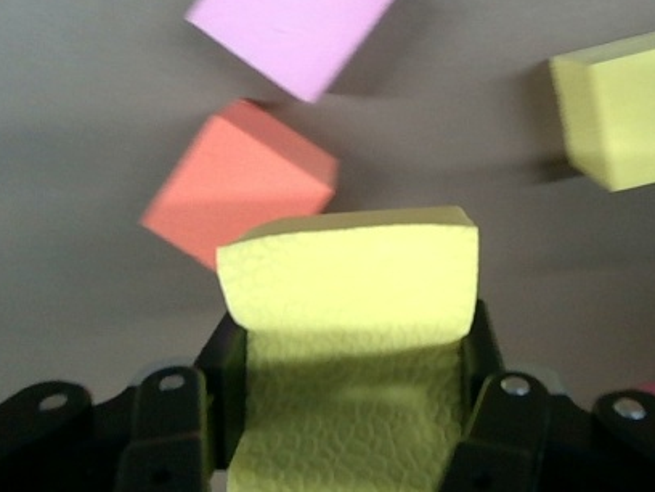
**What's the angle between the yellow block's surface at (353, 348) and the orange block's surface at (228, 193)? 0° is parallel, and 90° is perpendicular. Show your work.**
Normal (right, down, forward): x=-0.16, y=0.12, z=-0.98
Other normal: x=-0.04, y=0.33, z=-0.94
Result: 14 deg

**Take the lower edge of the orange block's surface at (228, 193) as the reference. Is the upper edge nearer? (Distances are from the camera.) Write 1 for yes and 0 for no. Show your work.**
Normal (right, down, forward): x=-0.04, y=0.33, z=-0.94
Result: 1

